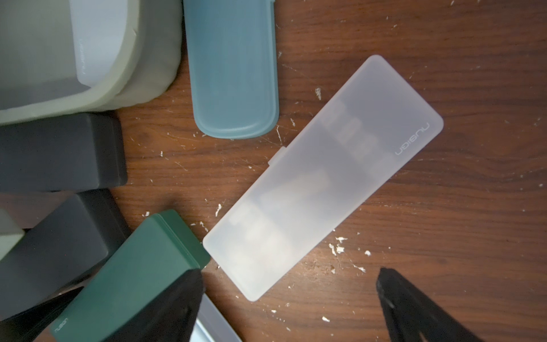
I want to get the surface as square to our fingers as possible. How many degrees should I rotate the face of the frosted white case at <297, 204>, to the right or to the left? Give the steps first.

Normal (right, down, forward): [-0.19, 0.06, -0.98]
Fingers: [0.04, -0.44, 0.90]
Result: Turn it to the right by 10°.

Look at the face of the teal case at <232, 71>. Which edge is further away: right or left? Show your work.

Normal (right, down, forward): [-0.17, 0.08, -0.98]
Result: The left edge.

